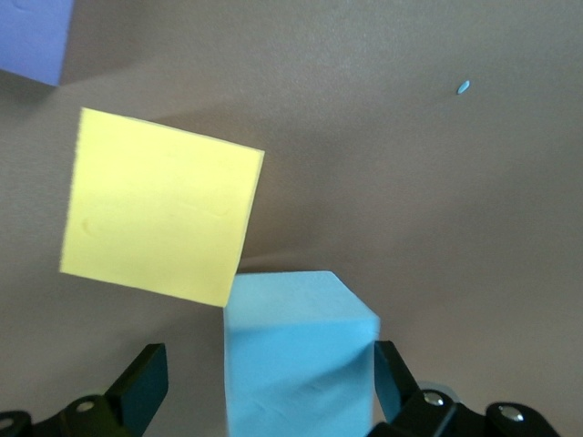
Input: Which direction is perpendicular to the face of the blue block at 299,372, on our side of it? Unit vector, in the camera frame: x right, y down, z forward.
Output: (0.17, 0.15, -0.97)
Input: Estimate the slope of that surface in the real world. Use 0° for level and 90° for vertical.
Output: 7 deg
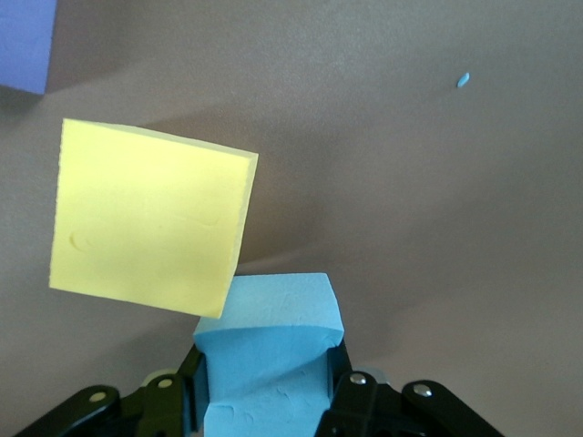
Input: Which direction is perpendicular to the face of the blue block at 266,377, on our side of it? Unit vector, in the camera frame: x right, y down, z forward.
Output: (0.04, 0.14, -0.99)
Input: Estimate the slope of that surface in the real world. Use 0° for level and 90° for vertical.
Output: 4 deg
